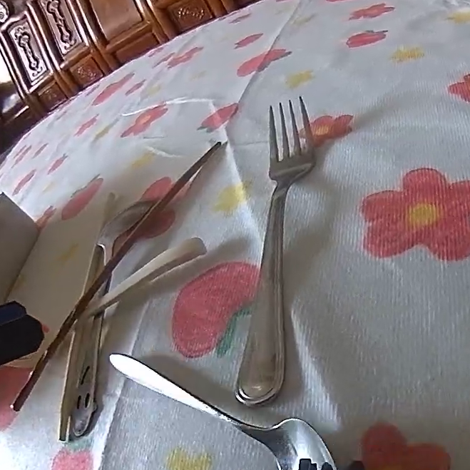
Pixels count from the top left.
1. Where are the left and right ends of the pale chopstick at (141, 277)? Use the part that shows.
(83, 317) and (201, 240)
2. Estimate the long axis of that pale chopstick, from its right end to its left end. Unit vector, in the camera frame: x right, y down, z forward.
[-0.84, 0.46, 0.28]
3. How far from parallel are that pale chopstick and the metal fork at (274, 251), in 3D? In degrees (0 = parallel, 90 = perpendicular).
74 deg
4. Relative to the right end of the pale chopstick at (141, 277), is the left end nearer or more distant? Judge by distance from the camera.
more distant
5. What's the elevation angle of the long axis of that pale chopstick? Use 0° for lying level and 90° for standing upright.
3 deg
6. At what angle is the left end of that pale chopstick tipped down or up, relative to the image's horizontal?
down by 33 deg
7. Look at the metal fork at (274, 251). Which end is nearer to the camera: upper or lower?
the lower end
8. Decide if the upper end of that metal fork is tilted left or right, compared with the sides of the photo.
right
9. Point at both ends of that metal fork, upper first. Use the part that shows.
(299, 98) and (255, 406)
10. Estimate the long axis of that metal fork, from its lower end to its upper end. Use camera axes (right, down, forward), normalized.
[0.15, -0.73, 0.67]
